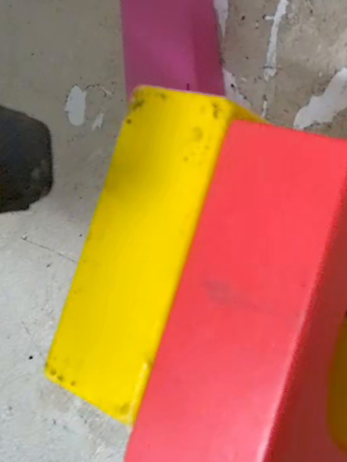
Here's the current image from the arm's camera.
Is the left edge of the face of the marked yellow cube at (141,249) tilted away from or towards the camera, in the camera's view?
away
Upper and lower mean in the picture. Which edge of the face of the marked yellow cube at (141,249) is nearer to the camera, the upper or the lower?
lower
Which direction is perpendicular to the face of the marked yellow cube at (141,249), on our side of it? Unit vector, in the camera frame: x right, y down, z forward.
x=-0.74, y=-0.19, z=-0.64
